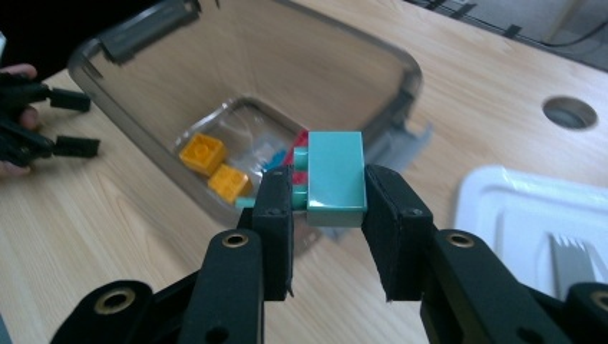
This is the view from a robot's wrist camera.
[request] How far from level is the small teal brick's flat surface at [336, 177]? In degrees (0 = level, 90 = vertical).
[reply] 4 degrees
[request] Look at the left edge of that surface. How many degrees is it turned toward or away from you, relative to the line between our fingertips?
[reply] 2 degrees away
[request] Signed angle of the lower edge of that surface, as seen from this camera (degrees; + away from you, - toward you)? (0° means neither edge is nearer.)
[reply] -33
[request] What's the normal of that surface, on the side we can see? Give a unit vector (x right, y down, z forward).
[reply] [-0.02, -0.55, -0.83]
